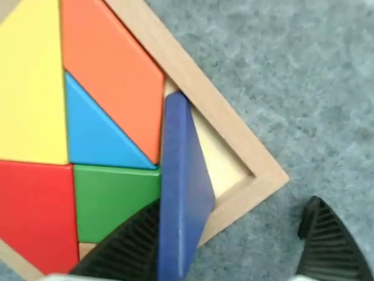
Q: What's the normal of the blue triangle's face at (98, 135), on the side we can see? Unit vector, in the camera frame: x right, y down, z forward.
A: x=-0.07, y=0.26, z=-0.96
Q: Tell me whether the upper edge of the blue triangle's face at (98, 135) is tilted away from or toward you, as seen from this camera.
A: Toward
